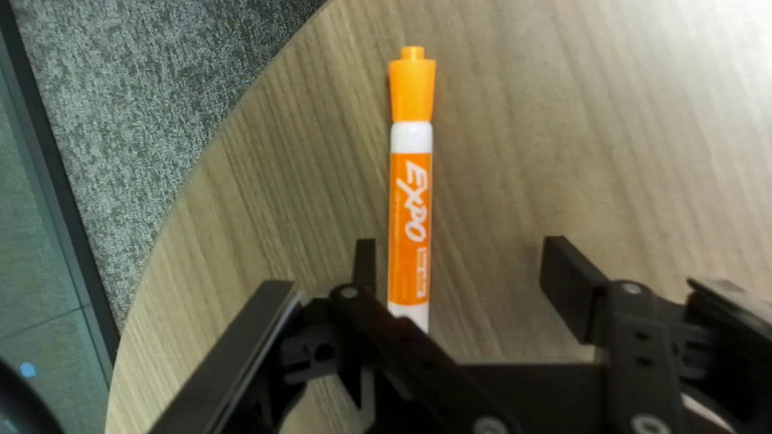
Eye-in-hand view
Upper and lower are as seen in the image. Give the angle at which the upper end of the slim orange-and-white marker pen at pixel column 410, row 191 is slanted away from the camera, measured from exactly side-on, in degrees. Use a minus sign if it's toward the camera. -5
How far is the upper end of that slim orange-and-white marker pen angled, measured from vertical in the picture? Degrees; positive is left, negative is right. 0
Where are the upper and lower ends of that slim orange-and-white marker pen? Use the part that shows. column 410, row 46 and column 409, row 331
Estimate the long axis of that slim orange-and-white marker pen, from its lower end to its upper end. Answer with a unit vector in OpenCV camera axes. x=0.00, y=-0.99, z=-0.14
